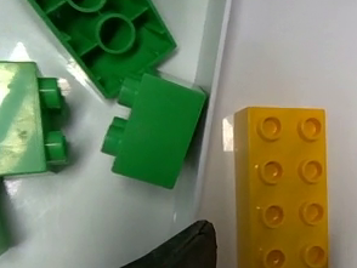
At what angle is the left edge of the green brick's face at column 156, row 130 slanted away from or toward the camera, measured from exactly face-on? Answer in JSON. {"direction": "toward", "degrees": 1}
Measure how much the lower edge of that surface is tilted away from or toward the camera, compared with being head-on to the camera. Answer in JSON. {"direction": "away", "degrees": 8}
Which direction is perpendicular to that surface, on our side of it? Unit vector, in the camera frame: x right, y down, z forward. (0.06, 0.14, -0.99)
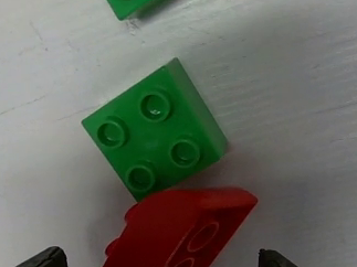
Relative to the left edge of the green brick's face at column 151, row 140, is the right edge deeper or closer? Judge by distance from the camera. closer
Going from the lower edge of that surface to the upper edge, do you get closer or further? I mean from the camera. closer
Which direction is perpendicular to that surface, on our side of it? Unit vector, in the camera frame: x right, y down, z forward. (-0.15, 0.26, -0.95)
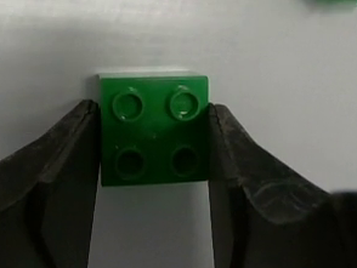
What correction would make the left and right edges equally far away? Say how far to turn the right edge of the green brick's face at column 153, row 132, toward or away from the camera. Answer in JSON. {"turn": "toward", "degrees": 6}
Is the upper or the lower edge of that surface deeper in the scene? the lower edge
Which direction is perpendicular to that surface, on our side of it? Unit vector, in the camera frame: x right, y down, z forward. (0.15, 0.21, -0.96)
